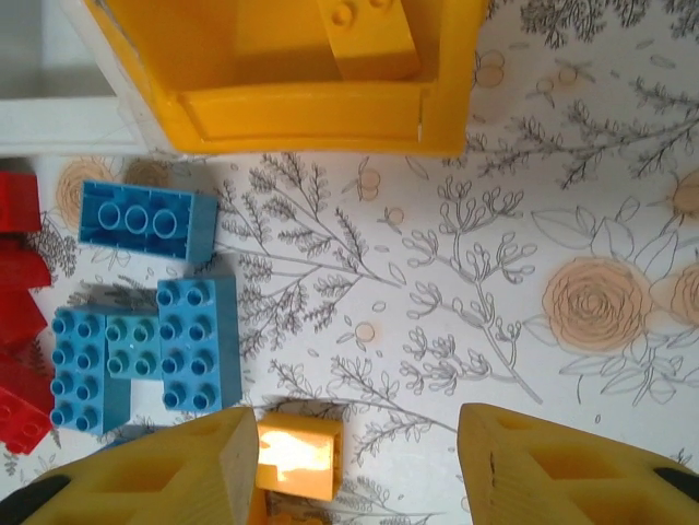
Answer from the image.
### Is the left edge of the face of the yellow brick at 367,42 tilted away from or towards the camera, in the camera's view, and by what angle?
3 deg away

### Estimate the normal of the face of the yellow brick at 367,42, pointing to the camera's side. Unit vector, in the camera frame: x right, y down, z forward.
(-0.09, 0.58, -0.81)

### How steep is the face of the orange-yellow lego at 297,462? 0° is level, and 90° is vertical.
0 deg

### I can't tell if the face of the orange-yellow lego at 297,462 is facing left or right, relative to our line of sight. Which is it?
left

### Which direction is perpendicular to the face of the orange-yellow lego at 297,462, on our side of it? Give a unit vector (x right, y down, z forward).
(-0.26, 0.05, -0.96)

